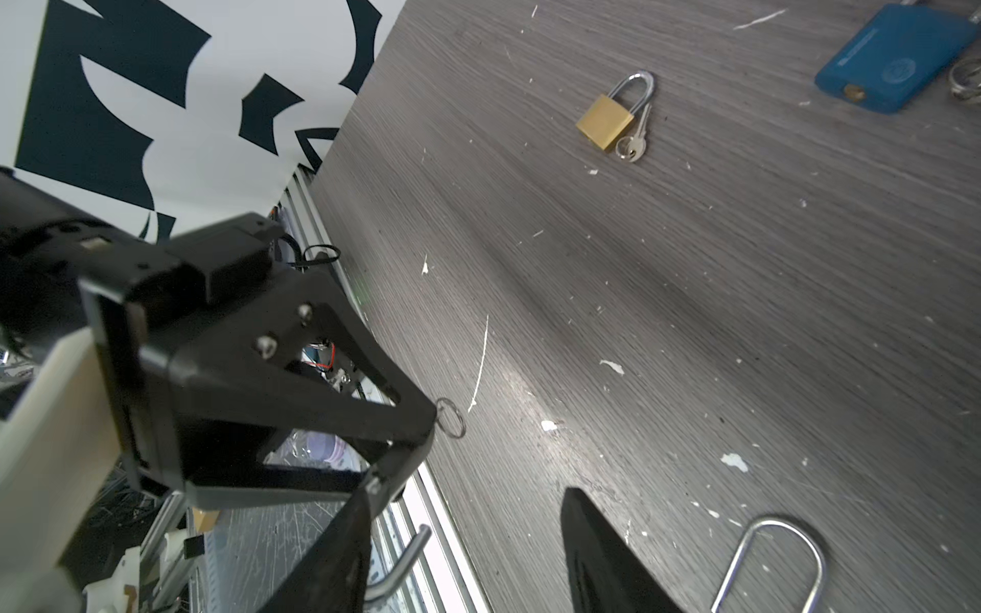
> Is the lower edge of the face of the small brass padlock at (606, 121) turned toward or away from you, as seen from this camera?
toward
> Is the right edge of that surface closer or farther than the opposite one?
closer
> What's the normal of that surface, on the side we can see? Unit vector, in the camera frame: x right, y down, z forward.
[-0.57, -0.17, -0.81]
